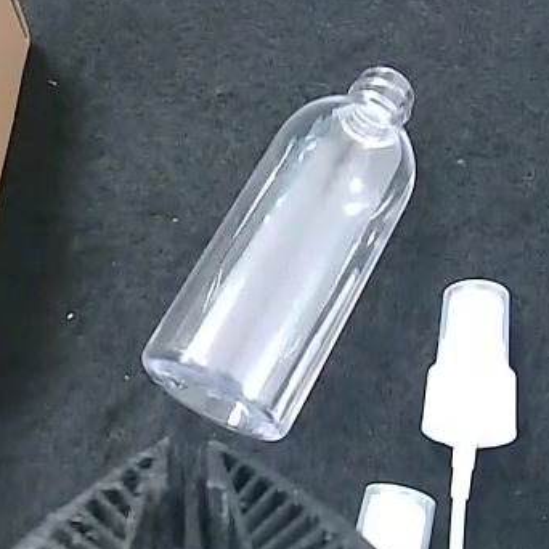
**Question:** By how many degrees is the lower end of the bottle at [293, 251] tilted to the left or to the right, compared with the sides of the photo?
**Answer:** left by 29 degrees

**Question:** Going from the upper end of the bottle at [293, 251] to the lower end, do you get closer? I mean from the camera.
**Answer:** yes

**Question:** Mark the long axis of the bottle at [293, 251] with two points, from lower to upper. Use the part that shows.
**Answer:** [202, 415] and [392, 69]

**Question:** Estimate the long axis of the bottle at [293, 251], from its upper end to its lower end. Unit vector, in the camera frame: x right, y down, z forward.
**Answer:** [-0.43, 0.78, -0.46]

